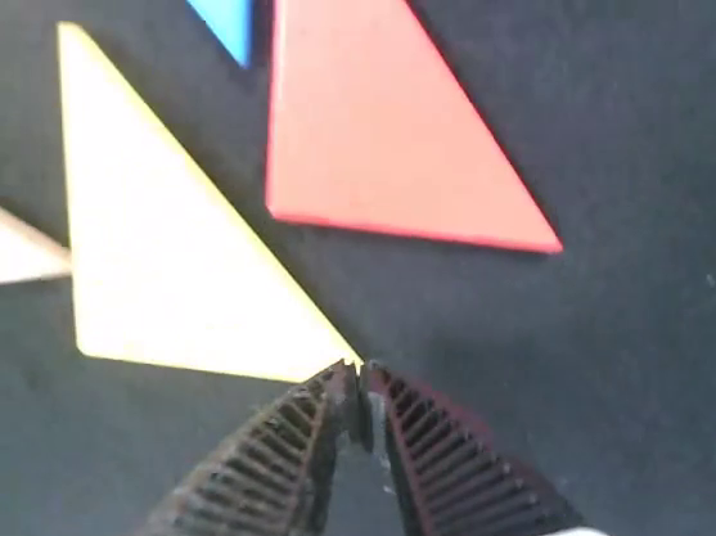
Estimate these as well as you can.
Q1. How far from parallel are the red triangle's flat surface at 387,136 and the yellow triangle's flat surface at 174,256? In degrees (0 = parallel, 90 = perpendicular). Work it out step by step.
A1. Normal (right, down, forward): (0.07, 0.29, -0.95)
Other normal: (0.04, 0.32, -0.95)
Result: 2°

